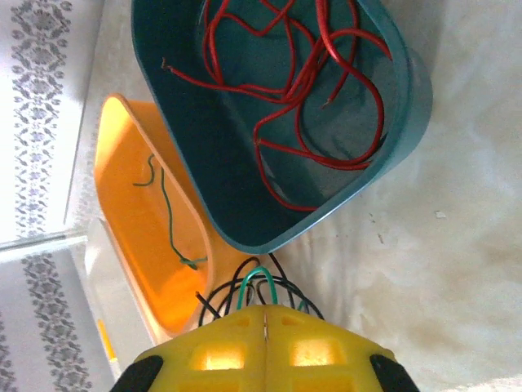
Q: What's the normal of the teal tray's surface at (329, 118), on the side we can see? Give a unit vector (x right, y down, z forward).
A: (-0.71, 0.16, -0.68)
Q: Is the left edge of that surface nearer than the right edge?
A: No.
